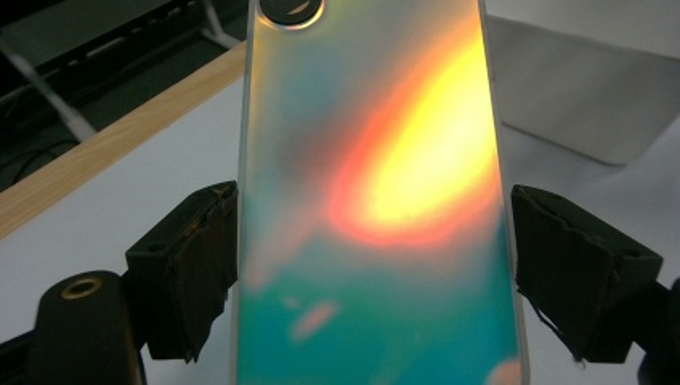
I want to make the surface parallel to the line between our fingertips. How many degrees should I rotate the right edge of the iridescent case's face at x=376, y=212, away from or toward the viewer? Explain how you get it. Normal (right, down, forward): (-0.03, -0.14, -0.99)
Line between the fingertips: (1.00, 0.00, 0.00)
Result: Turn it away from the viewer by 2 degrees.
